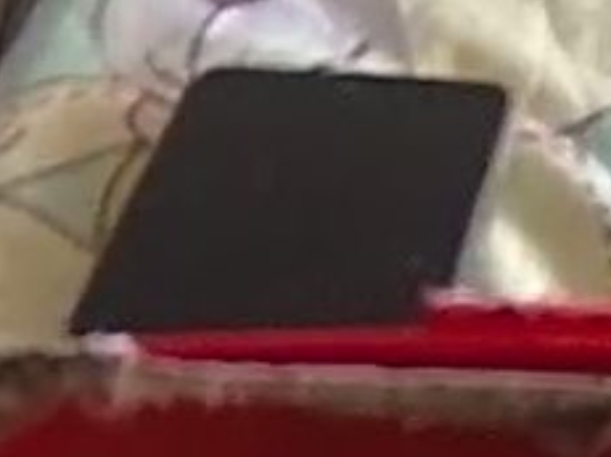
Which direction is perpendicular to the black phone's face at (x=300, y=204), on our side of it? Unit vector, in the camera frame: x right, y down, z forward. x=0.01, y=-0.82, z=-0.58
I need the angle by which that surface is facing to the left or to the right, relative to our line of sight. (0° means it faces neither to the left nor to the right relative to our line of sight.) 1° to the right.
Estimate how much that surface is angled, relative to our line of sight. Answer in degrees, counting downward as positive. -55
